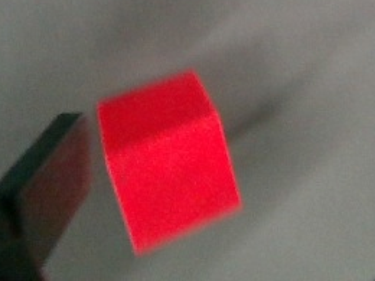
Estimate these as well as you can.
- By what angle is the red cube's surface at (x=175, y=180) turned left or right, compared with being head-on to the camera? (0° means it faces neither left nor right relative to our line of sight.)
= 15 degrees right
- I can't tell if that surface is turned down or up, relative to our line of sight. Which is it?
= down
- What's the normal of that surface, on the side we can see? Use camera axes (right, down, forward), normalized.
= (0.25, 0.42, -0.87)
